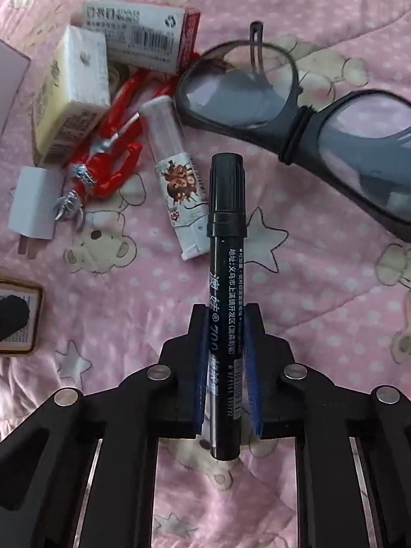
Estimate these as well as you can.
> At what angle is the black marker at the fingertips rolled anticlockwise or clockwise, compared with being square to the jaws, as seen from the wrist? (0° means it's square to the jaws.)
1 deg clockwise
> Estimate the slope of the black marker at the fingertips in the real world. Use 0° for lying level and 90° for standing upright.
2 deg
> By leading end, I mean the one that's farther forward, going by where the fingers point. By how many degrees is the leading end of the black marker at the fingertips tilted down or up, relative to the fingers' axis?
70 deg up
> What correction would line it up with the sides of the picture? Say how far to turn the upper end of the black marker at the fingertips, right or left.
Turn it 1 deg left
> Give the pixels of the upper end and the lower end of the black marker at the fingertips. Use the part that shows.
(227, 153) and (223, 460)
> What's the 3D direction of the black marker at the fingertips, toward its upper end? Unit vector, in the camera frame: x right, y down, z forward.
(0.01, -1.00, -0.04)
